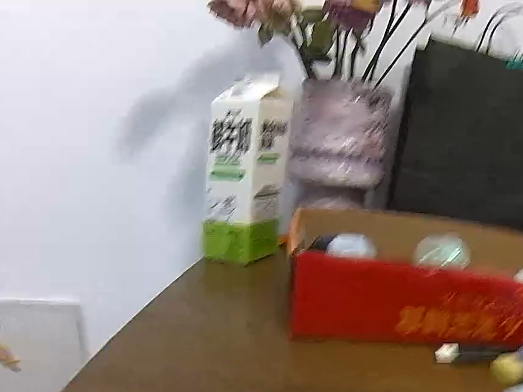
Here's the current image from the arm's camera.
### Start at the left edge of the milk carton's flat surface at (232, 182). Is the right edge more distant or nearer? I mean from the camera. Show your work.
Normal (right, down, forward): x=-0.53, y=0.08, z=-0.84
Result: nearer

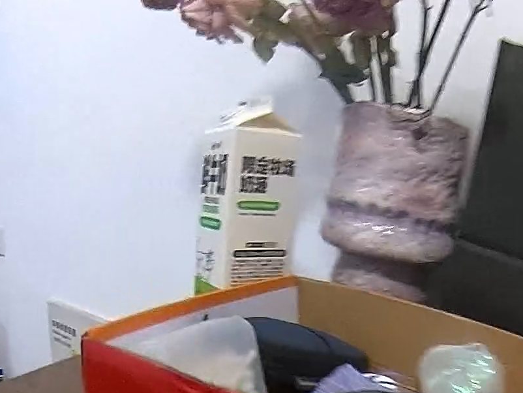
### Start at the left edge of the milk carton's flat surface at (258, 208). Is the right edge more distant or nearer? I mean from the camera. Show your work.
Normal (right, down, forward): x=0.45, y=0.07, z=-0.89
Result: more distant

